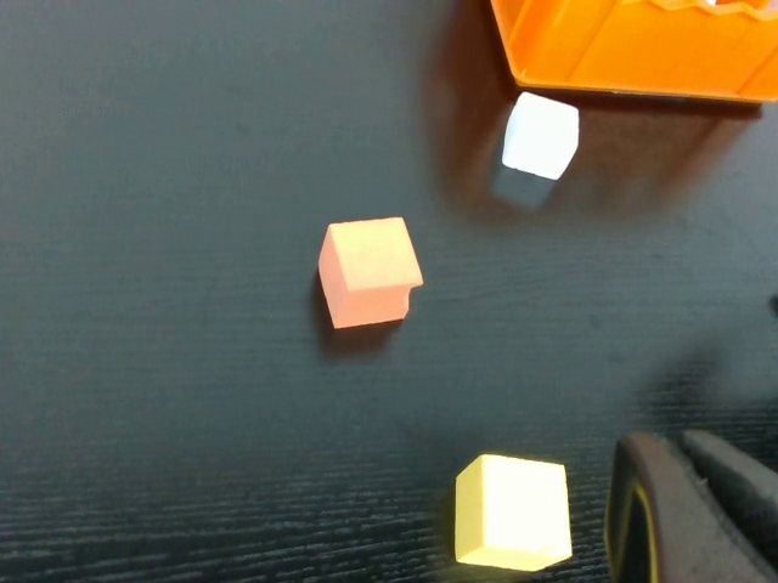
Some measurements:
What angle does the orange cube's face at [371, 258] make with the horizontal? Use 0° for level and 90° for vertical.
0°
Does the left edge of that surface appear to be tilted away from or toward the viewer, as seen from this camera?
toward
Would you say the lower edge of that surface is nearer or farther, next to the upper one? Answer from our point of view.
nearer
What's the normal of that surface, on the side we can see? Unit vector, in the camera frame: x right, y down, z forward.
[0.23, -0.51, -0.83]
